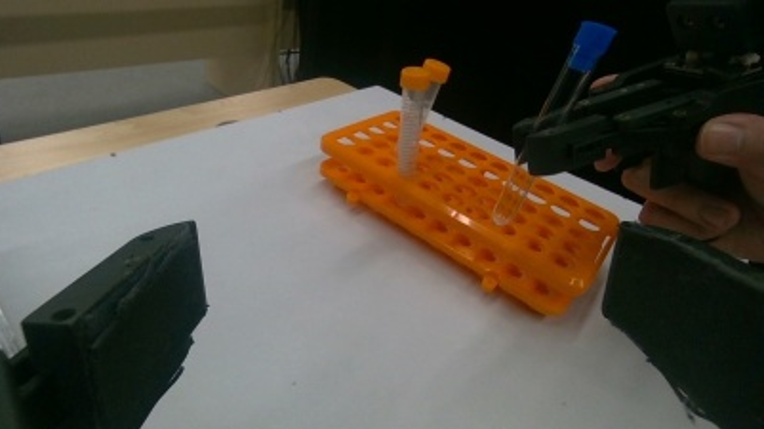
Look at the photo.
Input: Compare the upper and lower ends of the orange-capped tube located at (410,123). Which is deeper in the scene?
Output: Lower.
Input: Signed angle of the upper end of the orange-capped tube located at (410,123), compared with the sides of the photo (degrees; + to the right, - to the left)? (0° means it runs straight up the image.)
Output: 6
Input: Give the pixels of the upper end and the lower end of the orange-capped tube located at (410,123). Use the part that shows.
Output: (416,67) and (405,176)
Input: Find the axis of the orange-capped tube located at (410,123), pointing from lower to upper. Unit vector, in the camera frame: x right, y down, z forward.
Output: [0.06, -0.81, -0.58]
